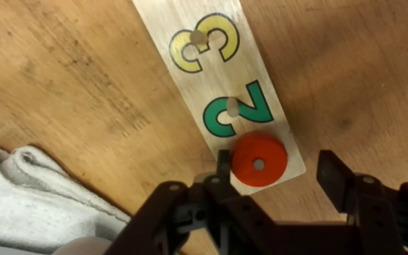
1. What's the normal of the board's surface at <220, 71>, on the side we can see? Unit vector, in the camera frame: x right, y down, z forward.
x=-0.11, y=0.32, z=-0.94
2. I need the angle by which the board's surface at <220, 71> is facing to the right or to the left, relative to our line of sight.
3 deg left
